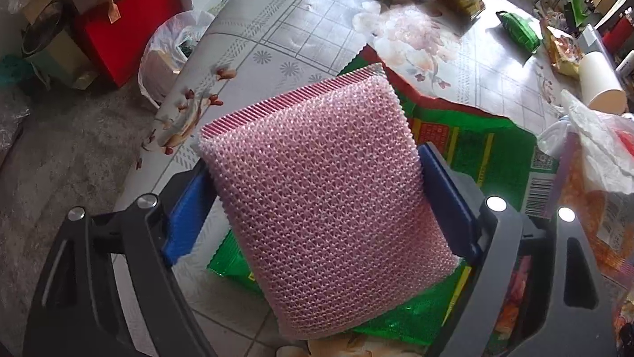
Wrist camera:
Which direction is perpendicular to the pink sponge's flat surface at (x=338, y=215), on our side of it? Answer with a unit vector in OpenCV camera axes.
[0.15, 0.09, -0.98]
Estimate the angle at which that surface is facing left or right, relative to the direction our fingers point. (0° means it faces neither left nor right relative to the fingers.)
10° right
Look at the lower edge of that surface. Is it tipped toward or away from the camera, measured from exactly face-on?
away from the camera
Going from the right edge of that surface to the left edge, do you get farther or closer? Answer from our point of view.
closer
